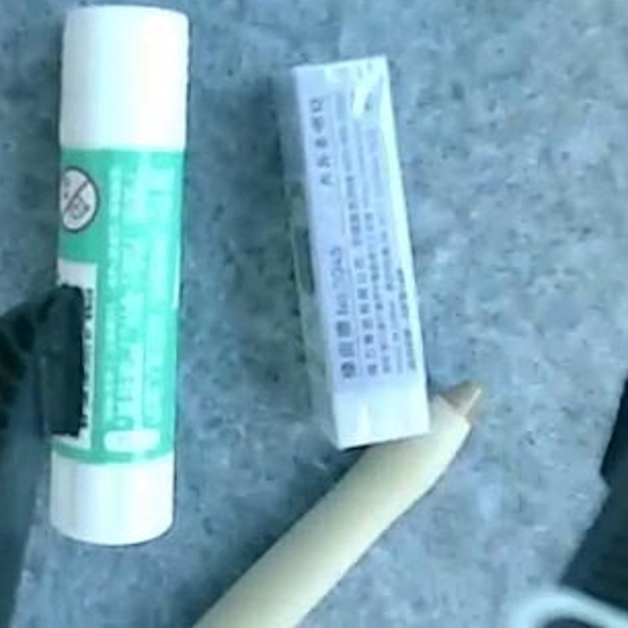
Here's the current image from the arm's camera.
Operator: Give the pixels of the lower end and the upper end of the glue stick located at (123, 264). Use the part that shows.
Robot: (127, 544) and (120, 6)
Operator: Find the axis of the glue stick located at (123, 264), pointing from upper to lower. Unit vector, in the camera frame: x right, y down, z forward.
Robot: x=0.00, y=0.99, z=0.16
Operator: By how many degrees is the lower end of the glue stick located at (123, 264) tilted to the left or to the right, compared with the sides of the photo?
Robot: 1 degree to the right
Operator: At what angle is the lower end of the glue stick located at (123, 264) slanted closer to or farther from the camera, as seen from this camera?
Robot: 7 degrees farther from the camera
